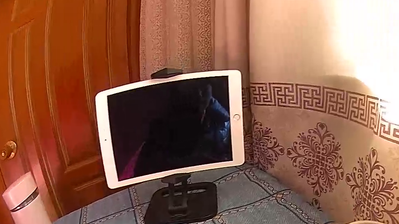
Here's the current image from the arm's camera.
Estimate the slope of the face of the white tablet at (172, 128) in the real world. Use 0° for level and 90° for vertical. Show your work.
Normal (right, down, forward): [0.06, -0.04, -1.00]
Up: [-0.10, -0.98, -0.14]
Result: 80 degrees
